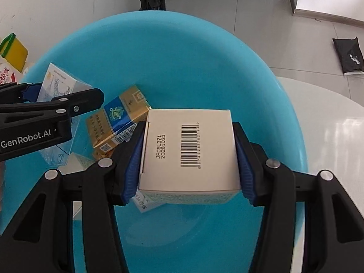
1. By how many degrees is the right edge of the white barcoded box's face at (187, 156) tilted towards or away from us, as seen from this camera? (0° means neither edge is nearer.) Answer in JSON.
{"direction": "towards", "degrees": 1}
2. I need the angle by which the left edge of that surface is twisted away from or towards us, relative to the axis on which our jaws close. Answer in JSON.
{"direction": "away", "degrees": 2}
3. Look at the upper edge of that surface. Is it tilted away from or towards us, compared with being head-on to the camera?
away
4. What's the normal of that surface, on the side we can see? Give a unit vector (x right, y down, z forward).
[-0.05, -0.47, -0.88]
